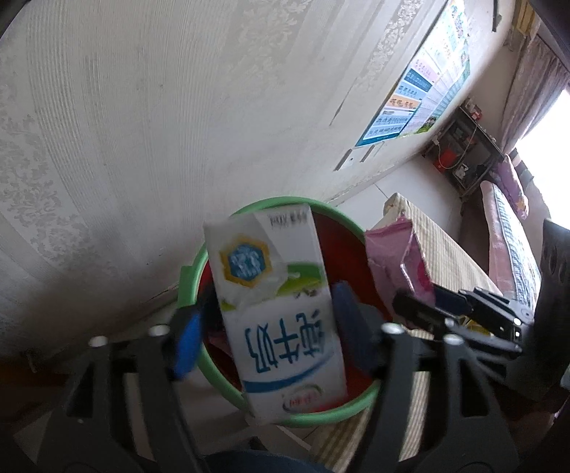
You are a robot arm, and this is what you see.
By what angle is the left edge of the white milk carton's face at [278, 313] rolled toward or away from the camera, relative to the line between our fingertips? Toward by 9°.
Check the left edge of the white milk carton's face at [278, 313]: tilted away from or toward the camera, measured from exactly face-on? Toward.
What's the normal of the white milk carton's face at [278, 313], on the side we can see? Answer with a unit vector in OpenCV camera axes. [0.21, -0.16, -0.96]
